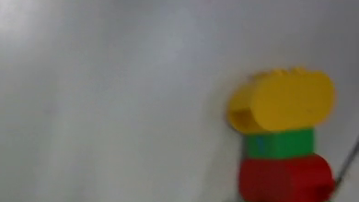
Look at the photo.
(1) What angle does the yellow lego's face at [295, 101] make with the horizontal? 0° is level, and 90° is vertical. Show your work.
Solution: Normal (right, down, forward): x=0.36, y=0.19, z=-0.91
Up: x=0.44, y=0.11, z=-0.89
Result: 6°
